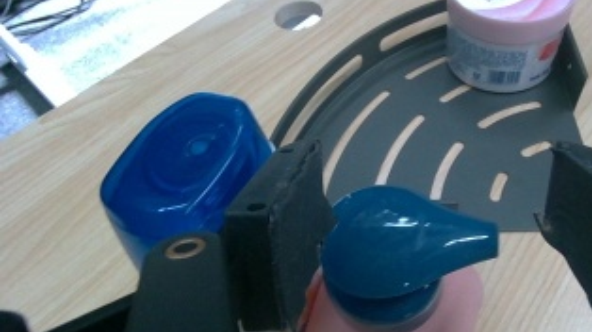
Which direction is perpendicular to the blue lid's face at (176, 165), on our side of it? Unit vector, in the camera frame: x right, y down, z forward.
(-0.26, -0.50, -0.82)

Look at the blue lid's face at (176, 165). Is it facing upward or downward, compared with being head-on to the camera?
up

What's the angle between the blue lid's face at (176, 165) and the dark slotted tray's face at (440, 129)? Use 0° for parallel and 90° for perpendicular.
4°

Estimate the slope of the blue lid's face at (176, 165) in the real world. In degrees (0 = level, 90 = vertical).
5°

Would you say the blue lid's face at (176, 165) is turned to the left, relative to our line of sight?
yes

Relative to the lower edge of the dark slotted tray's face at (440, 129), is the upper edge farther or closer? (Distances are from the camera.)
farther

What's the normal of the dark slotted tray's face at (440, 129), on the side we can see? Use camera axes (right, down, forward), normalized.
(-0.26, -0.56, -0.79)

